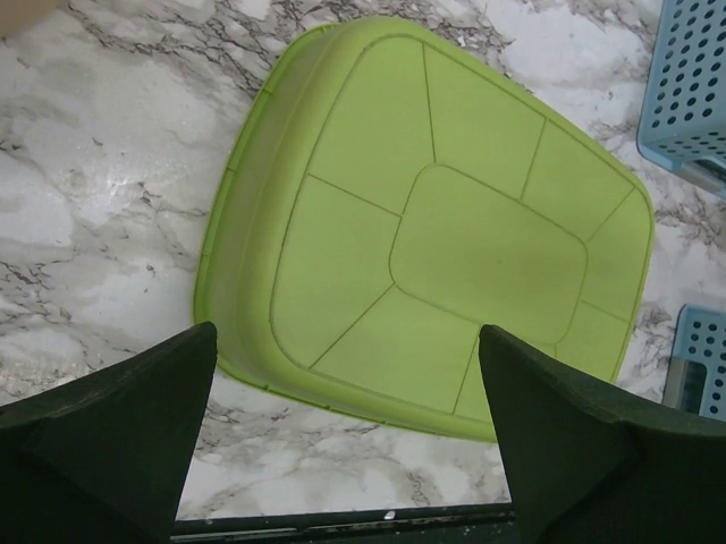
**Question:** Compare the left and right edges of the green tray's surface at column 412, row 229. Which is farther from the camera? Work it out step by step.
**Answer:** Normal (right, down, forward): x=0.40, y=0.06, z=-0.91
Result: Right

